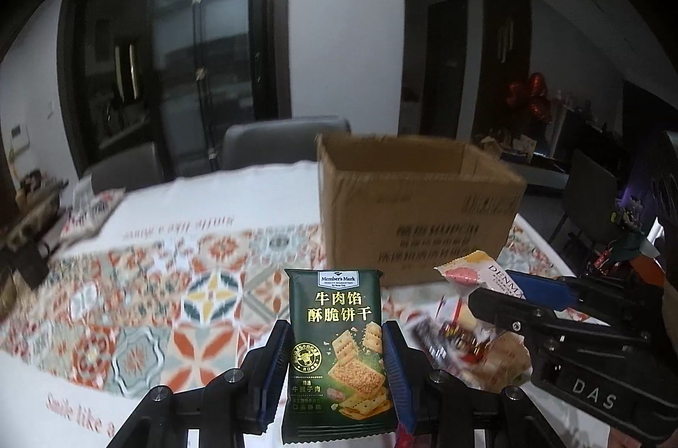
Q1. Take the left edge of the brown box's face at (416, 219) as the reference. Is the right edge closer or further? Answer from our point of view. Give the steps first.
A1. Normal (right, down, forward): (0.13, 0.57, -0.82)
Result: further

